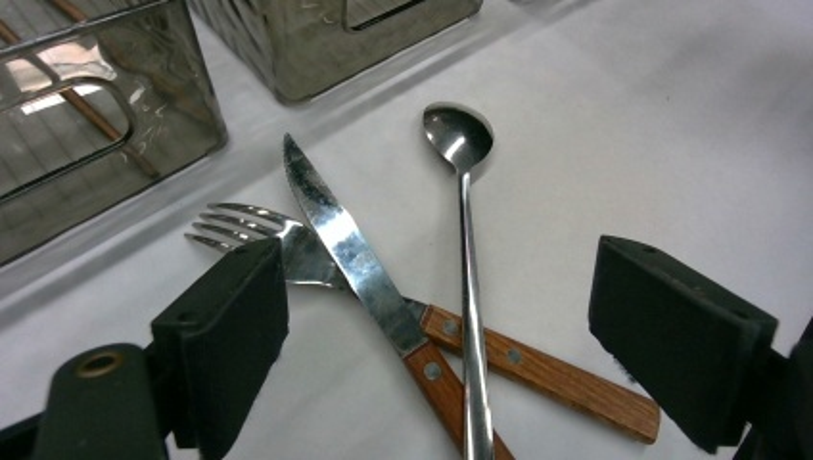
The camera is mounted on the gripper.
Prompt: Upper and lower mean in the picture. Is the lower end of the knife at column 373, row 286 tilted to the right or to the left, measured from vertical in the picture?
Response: Right.

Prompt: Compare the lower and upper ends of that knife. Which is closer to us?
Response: Lower.

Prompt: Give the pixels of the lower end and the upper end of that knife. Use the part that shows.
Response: column 475, row 440 and column 277, row 140

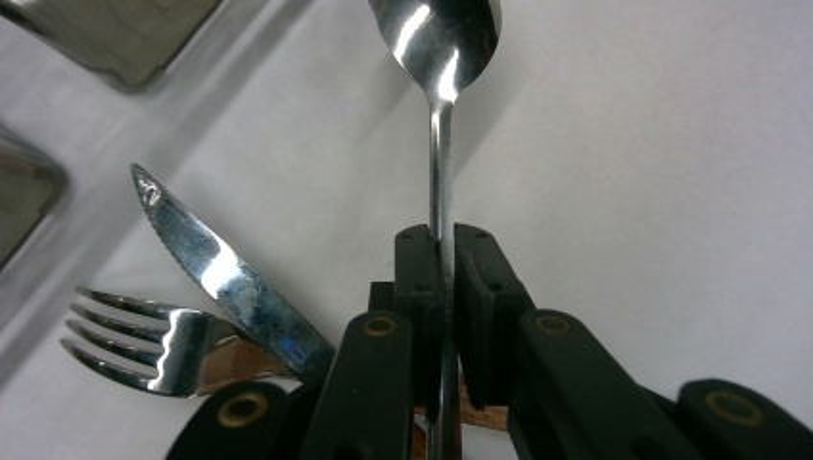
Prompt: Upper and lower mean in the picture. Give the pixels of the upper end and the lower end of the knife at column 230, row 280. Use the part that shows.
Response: column 124, row 171 and column 325, row 377

